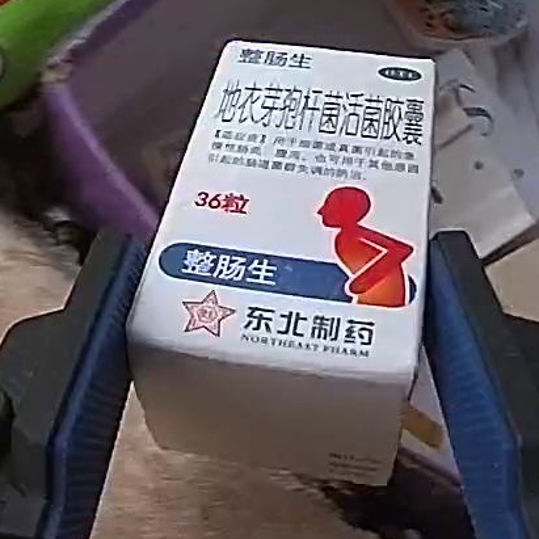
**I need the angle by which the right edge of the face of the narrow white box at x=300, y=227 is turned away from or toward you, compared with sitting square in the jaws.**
0 deg

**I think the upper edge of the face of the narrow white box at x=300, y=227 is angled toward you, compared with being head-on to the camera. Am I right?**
Nope

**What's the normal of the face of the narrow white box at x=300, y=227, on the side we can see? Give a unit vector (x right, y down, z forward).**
(0.00, -0.49, -0.87)

